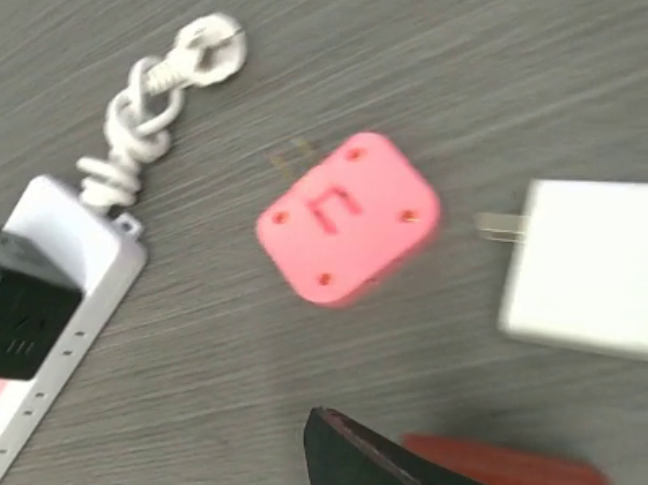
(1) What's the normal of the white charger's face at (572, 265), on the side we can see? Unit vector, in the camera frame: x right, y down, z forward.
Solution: [-0.31, -0.26, -0.92]
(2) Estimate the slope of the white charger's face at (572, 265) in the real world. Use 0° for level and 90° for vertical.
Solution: 0°
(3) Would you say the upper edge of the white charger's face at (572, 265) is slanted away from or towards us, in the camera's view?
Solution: Away from us
